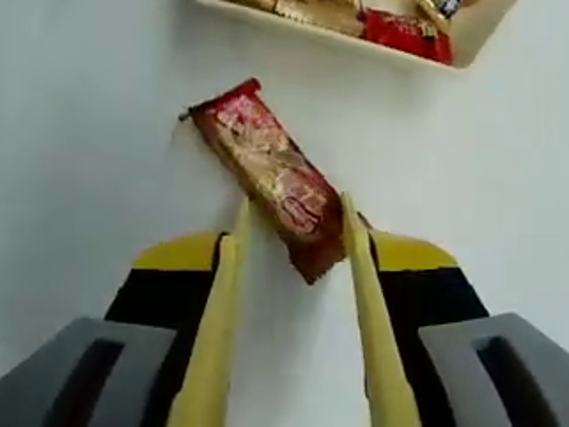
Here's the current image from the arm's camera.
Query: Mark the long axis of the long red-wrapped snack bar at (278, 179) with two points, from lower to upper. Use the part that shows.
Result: (340, 265) and (219, 91)
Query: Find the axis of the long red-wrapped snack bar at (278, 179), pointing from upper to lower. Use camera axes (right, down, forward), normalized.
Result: [0.57, 0.82, 0.02]
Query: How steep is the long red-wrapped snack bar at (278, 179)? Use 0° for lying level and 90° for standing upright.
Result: 1 degree.
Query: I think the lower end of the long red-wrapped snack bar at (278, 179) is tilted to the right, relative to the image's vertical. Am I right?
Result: Yep.
